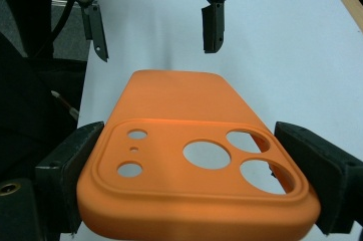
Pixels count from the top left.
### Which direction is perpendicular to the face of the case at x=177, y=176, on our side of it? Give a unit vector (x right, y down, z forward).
x=0.09, y=-0.84, z=-0.53

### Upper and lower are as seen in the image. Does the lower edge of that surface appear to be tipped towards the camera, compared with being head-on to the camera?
yes

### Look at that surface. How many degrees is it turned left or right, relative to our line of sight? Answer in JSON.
{"direction": "right", "degrees": 7}

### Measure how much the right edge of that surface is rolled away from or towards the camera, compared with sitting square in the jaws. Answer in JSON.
{"direction": "away", "degrees": 3}

